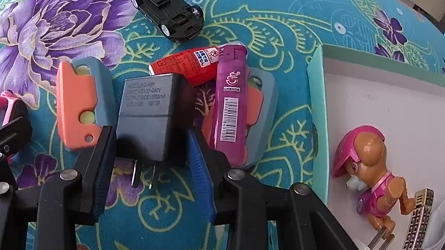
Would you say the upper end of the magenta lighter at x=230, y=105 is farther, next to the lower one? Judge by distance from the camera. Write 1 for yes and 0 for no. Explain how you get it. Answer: Ends: upper x=230, y=44; lower x=226, y=167
Axis, lower to upper (right, down, forward): (0.05, -0.94, 0.33)
Result: 1
